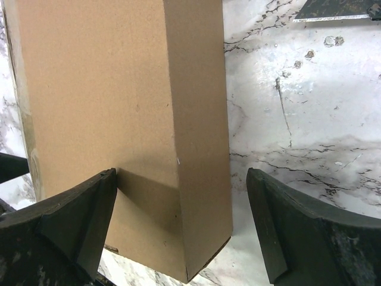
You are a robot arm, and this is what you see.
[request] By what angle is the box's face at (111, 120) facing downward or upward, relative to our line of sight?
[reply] down by 7 degrees
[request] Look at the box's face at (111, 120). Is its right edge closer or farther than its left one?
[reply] closer
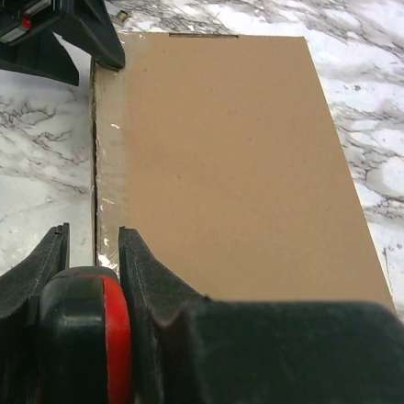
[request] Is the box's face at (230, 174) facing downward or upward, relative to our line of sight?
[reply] up
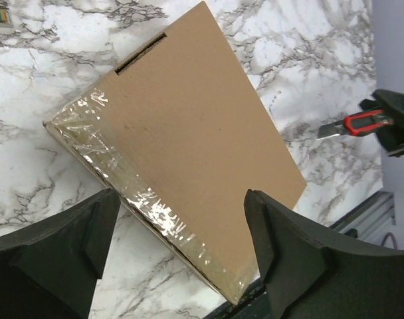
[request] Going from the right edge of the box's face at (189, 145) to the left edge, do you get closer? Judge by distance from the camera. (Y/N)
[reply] Y
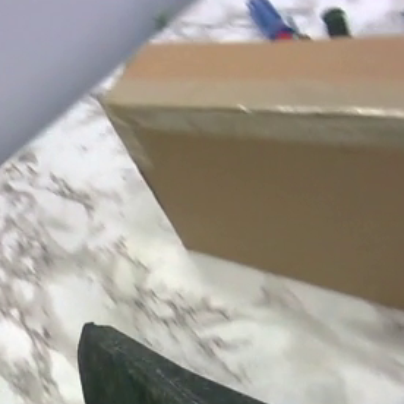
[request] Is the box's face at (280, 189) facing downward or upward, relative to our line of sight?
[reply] down
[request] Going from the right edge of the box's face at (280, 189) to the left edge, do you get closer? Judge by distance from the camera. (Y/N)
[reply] N
